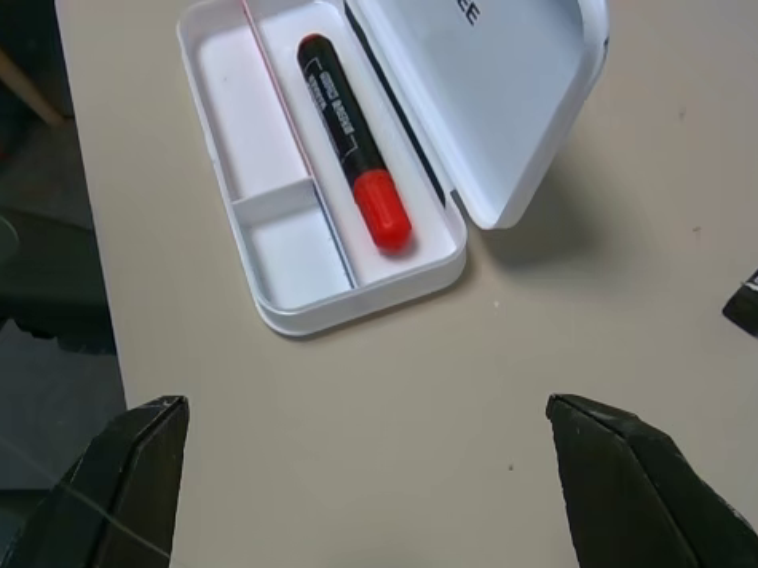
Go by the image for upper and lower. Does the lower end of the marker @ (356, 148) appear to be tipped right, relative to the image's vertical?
yes
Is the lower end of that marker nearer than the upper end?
yes
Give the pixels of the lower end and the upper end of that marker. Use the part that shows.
(400, 250) and (308, 36)
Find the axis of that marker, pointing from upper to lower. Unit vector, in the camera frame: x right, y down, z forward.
x=0.32, y=0.79, z=-0.53
